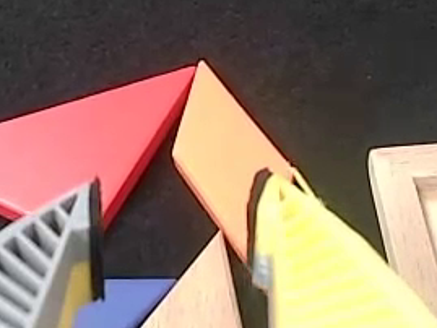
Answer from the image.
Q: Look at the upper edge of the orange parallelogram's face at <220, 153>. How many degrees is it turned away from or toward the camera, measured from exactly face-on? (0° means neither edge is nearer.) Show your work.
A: Normal (right, down, forward): (-0.05, -0.46, -0.88)
Result: 28 degrees away
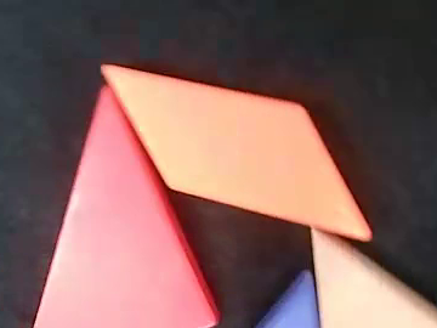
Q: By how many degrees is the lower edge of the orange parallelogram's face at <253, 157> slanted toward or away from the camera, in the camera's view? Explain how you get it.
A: Normal (right, down, forward): (-0.10, 0.11, -0.99)
Result: 6 degrees away
